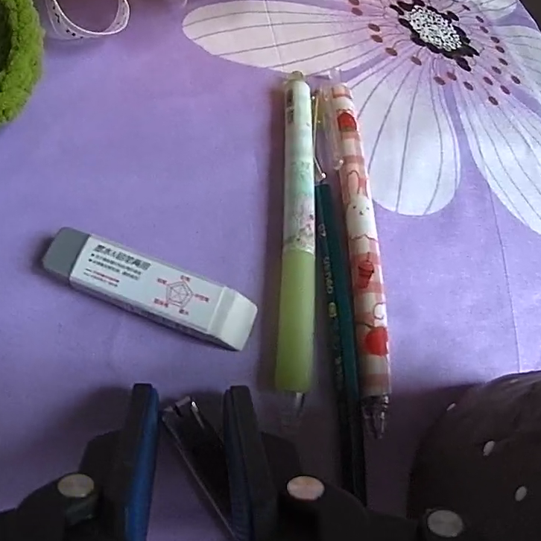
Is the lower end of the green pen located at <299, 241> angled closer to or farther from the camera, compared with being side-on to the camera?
Closer
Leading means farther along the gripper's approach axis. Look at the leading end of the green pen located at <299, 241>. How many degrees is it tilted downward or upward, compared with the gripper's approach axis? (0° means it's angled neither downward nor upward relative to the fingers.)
Up by 57 deg
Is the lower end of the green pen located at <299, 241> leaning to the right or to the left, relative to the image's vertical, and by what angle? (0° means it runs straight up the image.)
Left by 2 deg
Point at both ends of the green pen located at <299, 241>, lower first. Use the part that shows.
<289, 411> and <298, 72>
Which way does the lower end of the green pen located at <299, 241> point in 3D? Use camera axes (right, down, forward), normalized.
[-0.06, 0.94, -0.35]
